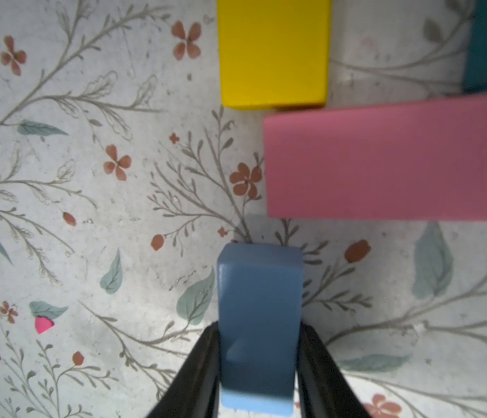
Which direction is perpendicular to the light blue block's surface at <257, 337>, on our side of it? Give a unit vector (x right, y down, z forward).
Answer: x=-0.22, y=0.21, z=-0.95
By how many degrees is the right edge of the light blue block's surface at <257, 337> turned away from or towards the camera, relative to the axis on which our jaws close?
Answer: Towards by 7°
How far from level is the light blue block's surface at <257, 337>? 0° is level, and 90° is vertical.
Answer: 7°
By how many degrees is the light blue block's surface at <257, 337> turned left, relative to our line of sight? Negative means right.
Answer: 11
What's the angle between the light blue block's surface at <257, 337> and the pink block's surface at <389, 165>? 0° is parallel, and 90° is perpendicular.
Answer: 8°
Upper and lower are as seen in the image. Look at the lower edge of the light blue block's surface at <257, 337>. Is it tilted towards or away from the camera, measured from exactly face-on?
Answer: Away
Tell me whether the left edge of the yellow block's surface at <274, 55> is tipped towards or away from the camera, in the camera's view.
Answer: Away
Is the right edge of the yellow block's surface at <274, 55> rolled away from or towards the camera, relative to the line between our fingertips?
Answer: Towards
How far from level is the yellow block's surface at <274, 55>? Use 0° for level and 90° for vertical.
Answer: 1°
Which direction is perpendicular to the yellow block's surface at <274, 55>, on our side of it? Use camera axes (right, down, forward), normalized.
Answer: x=-0.32, y=0.27, z=-0.91
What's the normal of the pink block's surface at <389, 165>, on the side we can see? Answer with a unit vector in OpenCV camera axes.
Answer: x=-0.32, y=0.28, z=-0.91
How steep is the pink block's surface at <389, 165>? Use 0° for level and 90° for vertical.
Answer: 1°
